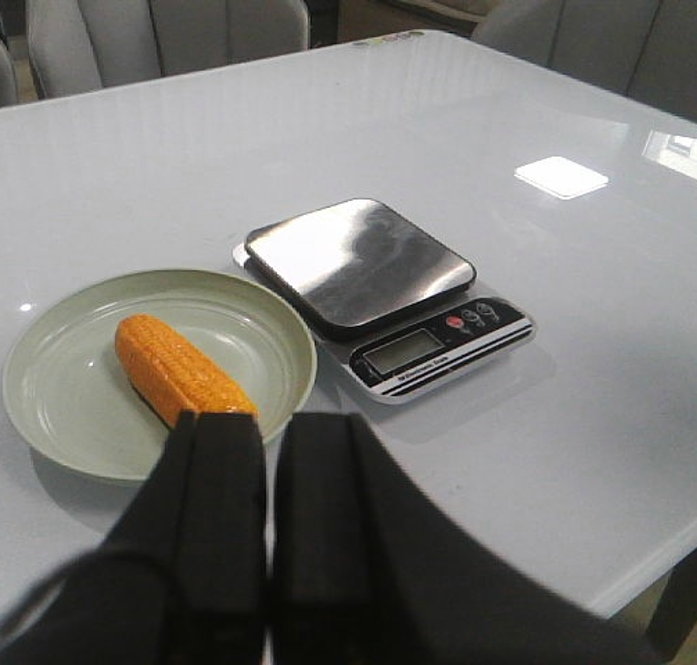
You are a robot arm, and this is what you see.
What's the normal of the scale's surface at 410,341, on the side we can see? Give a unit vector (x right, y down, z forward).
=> [0.15, -0.70, -0.70]
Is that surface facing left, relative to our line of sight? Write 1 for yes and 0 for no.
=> 0
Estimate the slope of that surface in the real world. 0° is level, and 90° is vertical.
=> 7°.
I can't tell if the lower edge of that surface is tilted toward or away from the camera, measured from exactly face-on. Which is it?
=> Toward.
